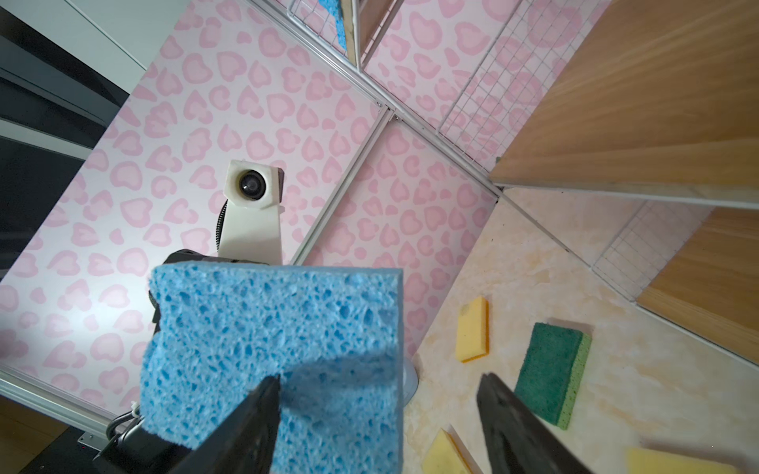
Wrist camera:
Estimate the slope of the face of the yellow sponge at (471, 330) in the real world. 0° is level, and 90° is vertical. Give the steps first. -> Normal (right, down, forward): x=-0.83, y=-0.52, z=-0.20
Up: x=-0.83, y=-0.54, z=-0.17
Result: 2 deg
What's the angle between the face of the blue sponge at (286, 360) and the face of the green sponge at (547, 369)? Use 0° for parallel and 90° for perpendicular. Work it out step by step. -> Normal (right, down, forward): x=-0.23, y=0.08, z=-0.97
Other normal: x=-0.83, y=-0.53, z=-0.17
Result: 72 deg
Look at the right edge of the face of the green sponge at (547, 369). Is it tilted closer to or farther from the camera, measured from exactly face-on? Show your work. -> Normal (right, down, forward): x=-0.83, y=-0.53, z=-0.17
Result: Closer to the camera
